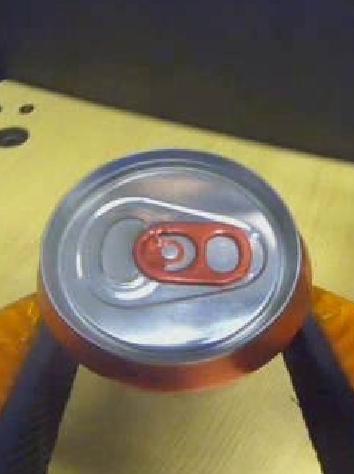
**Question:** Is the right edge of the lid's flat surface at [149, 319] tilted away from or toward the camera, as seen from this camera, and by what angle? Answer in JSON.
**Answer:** {"direction": "toward", "degrees": 4}

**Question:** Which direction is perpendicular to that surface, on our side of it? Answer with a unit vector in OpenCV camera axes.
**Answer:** x=-0.01, y=-0.25, z=-0.97

